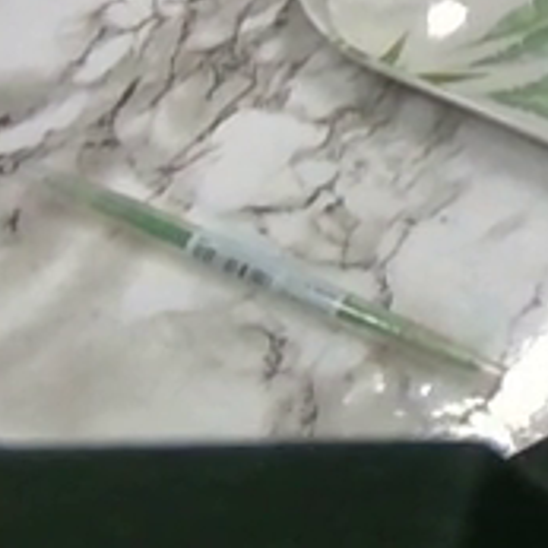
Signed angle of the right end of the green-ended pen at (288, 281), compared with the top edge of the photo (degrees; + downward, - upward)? 24
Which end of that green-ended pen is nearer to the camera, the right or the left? right
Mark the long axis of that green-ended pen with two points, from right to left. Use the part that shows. (500, 375) and (49, 175)
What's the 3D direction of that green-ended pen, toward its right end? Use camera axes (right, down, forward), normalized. (0.87, 0.46, -0.18)
